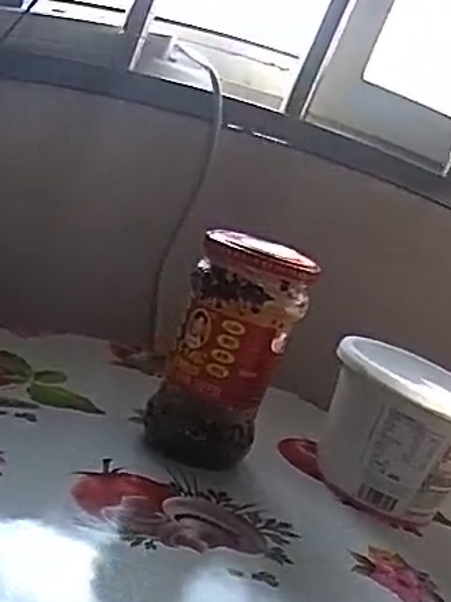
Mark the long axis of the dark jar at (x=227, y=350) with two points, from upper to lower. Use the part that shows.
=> (x=267, y=239) and (x=188, y=463)
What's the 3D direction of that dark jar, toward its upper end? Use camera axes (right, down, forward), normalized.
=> (0.30, -0.93, -0.21)
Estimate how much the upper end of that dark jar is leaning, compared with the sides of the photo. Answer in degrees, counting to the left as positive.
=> -19
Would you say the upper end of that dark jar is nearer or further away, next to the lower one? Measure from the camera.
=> nearer
